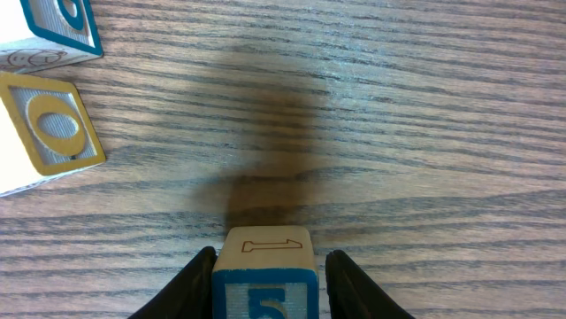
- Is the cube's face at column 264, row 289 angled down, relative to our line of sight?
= Yep
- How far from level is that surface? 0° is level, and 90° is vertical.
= 4°
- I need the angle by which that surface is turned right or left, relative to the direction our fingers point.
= 1° left
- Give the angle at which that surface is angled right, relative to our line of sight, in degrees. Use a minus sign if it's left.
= -5
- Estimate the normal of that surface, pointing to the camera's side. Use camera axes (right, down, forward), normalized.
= (-0.01, 0.08, -1.00)
